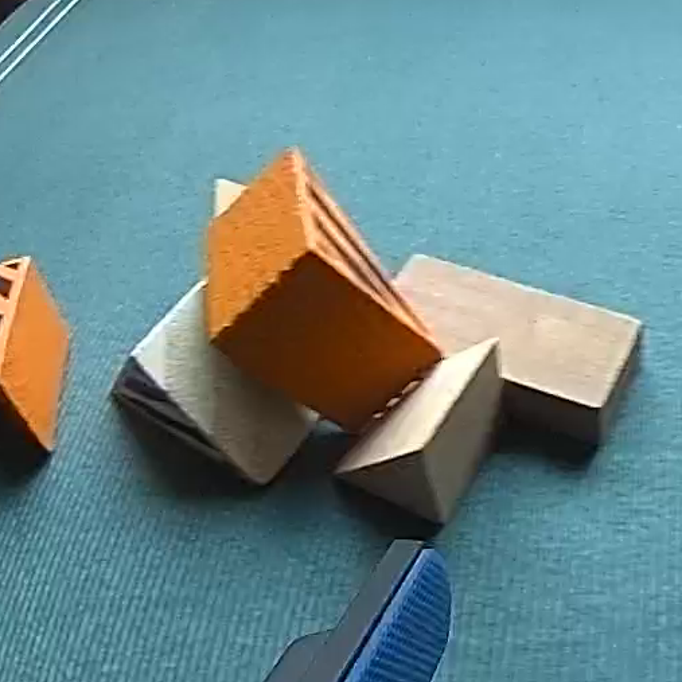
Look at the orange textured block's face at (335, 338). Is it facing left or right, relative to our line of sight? right
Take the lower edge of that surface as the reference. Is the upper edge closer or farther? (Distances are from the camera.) closer
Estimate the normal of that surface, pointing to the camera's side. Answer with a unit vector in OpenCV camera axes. [0.16, 0.56, -0.81]
